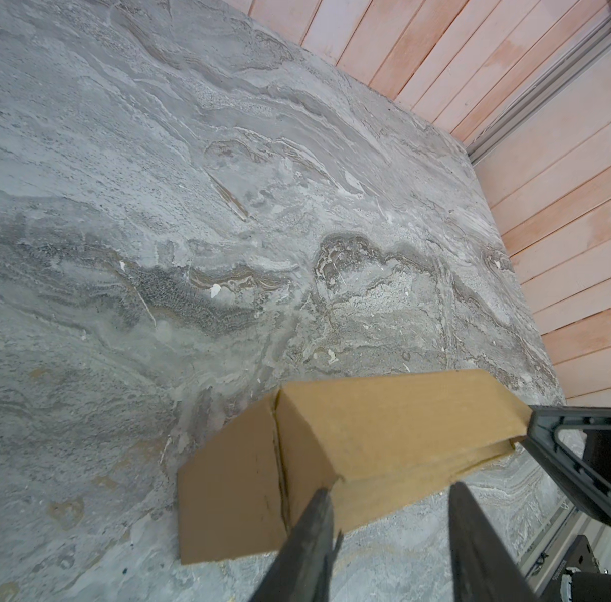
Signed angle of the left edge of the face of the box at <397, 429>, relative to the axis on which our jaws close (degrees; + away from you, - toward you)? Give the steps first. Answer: Normal (right, down, forward): [0.30, -0.85, -0.42]
Line between the fingertips: [0.97, -0.01, -0.23]
Result: -24
